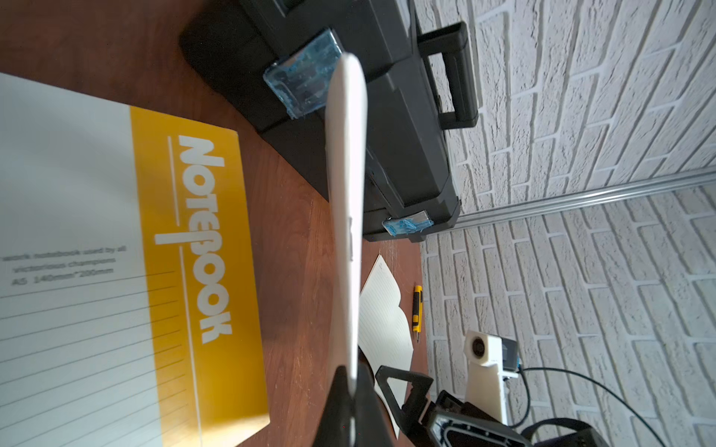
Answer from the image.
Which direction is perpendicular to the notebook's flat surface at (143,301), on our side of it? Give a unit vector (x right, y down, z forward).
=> (0.70, -0.15, -0.69)
